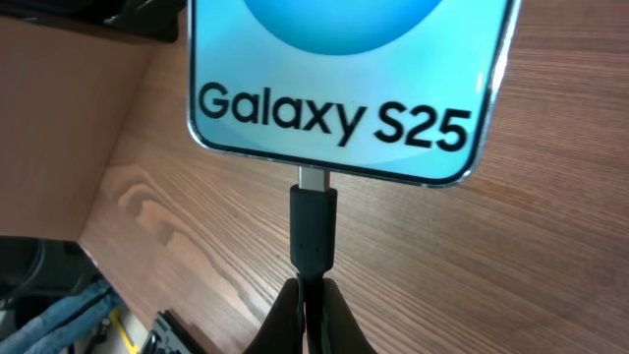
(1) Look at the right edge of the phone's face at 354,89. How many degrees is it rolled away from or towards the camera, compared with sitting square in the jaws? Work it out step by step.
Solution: Normal (right, down, forward): [-0.25, 0.20, -0.95]
Line between the fingertips: [1.00, 0.01, 0.00]
Result: towards the camera by 15°
